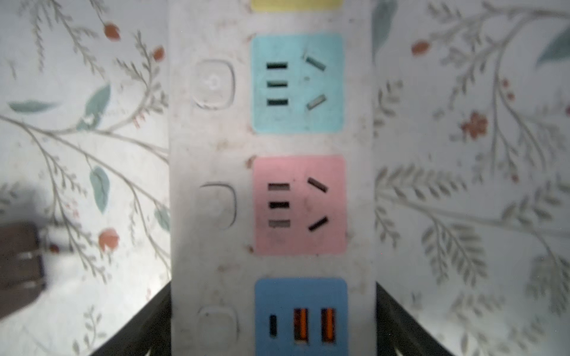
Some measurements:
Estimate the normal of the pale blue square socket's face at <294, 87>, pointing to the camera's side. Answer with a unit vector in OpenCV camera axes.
[0.02, 0.02, -1.00]
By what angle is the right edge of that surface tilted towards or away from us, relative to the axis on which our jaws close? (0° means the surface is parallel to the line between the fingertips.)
Towards us by 2°.
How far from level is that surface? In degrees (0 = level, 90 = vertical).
1°.
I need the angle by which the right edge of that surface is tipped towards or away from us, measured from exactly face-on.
Away from us by 4°.
